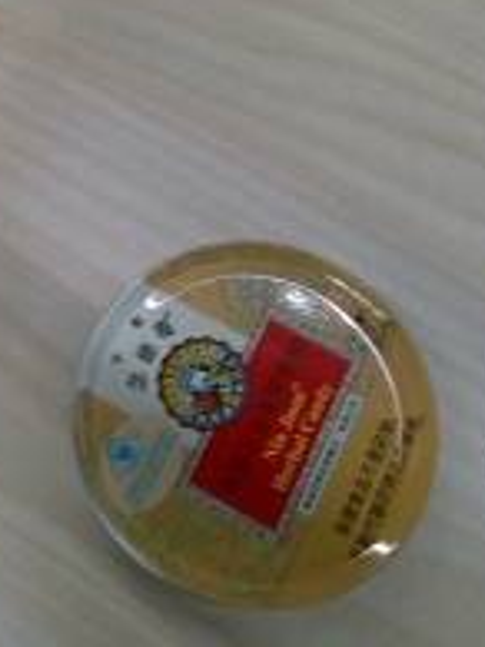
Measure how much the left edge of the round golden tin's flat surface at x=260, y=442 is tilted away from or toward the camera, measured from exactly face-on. toward by 14°
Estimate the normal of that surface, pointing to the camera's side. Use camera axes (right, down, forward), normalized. (0.22, -0.18, -0.96)
